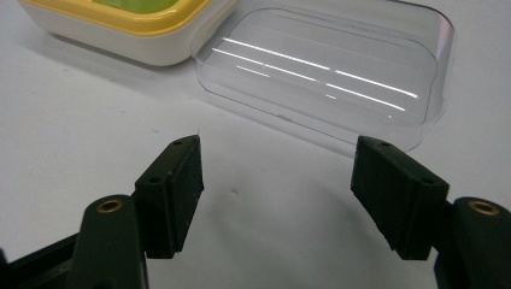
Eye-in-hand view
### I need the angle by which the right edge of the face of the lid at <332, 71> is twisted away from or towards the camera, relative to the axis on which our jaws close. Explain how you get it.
Normal (right, down, forward): x=-0.04, y=-0.54, z=-0.84
Line between the fingertips: x=1.00, y=0.01, z=0.01
Result: 3° towards the camera

